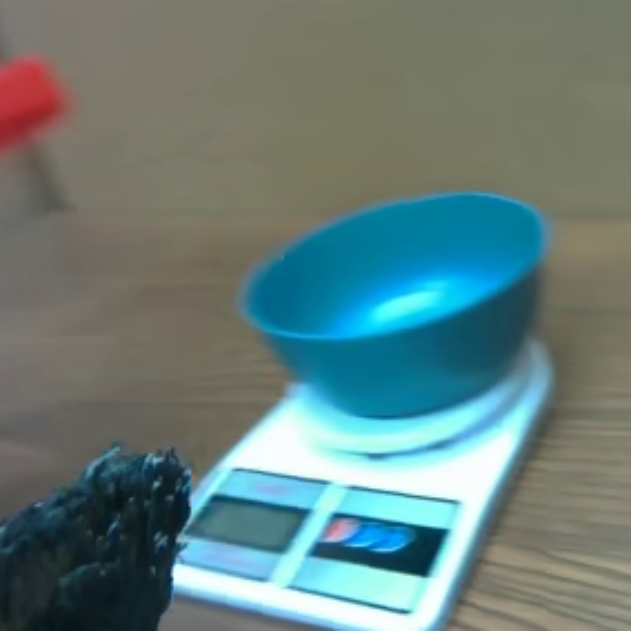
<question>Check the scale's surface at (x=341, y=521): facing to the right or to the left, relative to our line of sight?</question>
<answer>Left.</answer>
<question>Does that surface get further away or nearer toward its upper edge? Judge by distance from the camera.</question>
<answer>Further away.</answer>
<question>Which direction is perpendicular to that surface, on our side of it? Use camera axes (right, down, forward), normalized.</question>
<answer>[-0.33, -0.80, -0.50]</answer>
